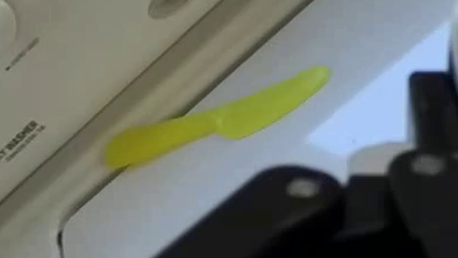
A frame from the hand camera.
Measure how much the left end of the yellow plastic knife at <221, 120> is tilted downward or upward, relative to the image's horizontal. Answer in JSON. {"direction": "down", "degrees": 18}
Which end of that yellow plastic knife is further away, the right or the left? Left.
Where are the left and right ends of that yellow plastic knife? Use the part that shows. <102, 157> and <334, 84>
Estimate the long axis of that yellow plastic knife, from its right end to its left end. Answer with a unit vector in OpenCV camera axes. x=-0.72, y=0.22, z=0.66
